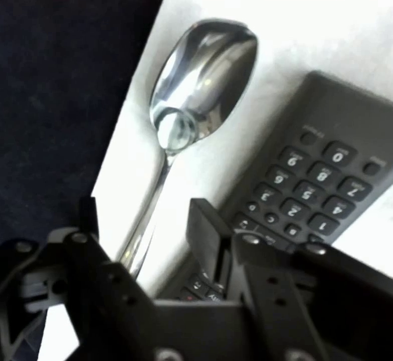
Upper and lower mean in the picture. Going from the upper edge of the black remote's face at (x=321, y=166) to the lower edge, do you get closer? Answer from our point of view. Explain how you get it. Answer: Normal (right, down, forward): x=-0.23, y=0.25, z=-0.94
Result: no
